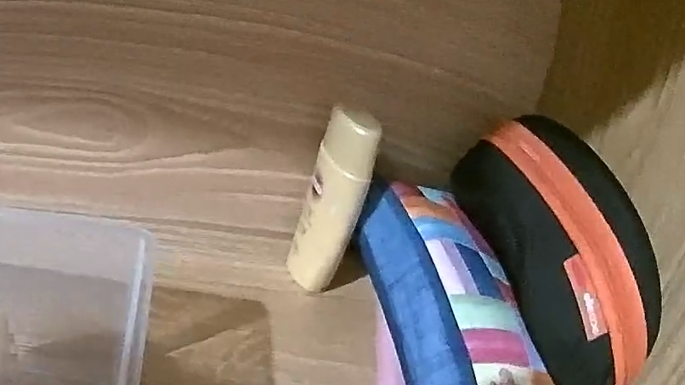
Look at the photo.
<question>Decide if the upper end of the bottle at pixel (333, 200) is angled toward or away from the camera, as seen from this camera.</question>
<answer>Toward the camera</answer>
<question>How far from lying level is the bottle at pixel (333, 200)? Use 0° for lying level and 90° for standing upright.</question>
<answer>89 degrees</answer>
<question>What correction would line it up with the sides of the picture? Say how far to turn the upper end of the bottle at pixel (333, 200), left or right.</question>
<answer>Turn it 18 degrees left</answer>
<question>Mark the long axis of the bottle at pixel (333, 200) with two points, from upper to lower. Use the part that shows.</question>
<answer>(360, 111) and (301, 287)</answer>
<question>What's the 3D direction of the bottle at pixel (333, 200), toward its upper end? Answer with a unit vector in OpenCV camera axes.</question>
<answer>x=0.31, y=-0.83, z=-0.46</answer>
